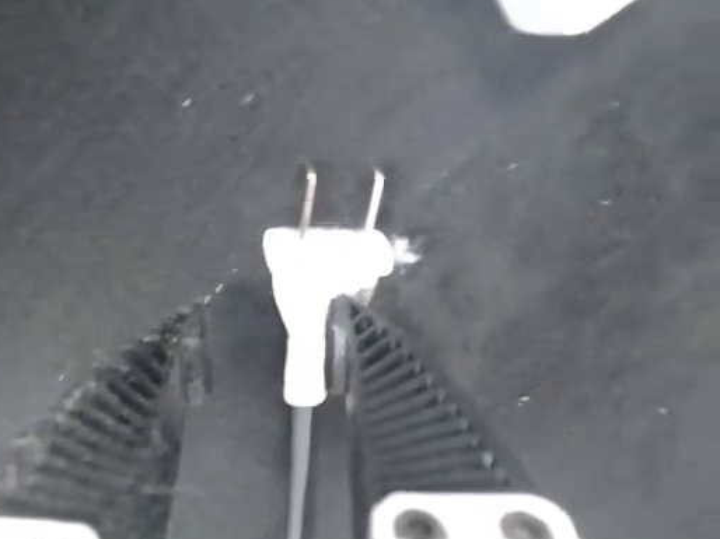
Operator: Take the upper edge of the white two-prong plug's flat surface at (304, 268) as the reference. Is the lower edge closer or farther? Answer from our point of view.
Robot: Farther.
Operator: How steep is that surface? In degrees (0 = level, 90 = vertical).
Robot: 4 degrees.
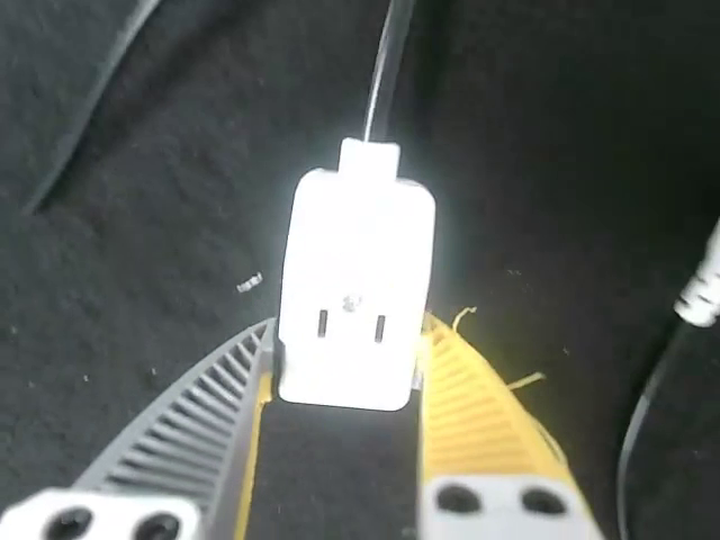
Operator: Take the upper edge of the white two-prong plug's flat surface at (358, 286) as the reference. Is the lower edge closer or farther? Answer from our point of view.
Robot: Farther.
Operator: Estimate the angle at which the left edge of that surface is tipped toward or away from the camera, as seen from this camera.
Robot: Toward the camera by 3 degrees.
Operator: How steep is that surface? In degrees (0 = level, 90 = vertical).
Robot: 13 degrees.
